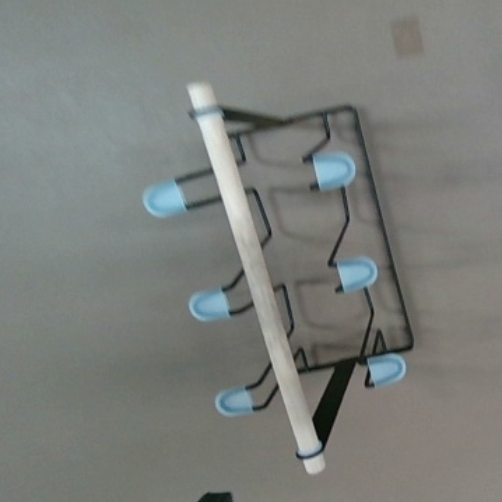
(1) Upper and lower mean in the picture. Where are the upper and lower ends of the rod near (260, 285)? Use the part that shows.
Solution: (198, 81) and (318, 474)
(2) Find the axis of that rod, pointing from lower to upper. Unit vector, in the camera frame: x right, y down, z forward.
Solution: x=-0.27, y=-0.96, z=-0.07
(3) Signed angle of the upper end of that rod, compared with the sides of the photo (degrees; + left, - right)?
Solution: 17
